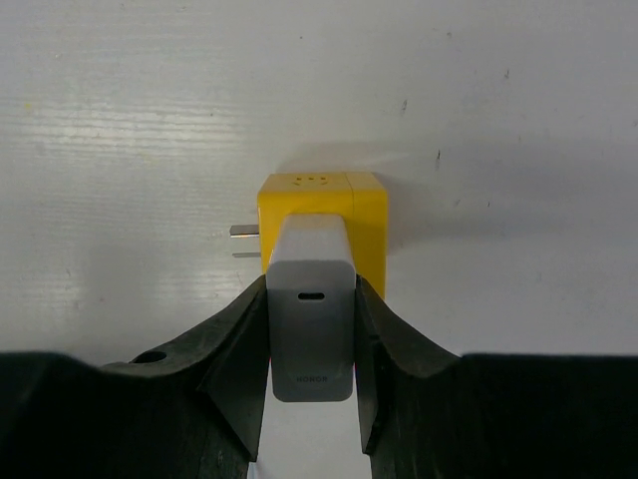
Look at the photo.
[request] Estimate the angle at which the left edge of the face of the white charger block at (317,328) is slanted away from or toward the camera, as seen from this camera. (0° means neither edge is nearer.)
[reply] toward the camera by 1 degree
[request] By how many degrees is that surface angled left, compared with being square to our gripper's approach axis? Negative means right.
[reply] -4
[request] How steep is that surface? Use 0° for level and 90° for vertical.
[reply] 0 degrees
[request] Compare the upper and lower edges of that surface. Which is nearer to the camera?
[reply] the upper edge
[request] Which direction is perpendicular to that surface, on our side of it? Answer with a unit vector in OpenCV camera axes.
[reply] (0.02, 0.22, -0.98)
